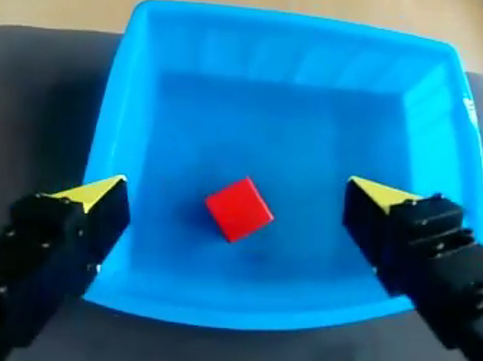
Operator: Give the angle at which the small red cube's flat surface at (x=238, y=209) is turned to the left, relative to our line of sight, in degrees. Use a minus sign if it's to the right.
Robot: -8
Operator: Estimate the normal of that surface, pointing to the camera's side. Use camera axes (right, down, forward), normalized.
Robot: (0.14, -0.10, -0.98)
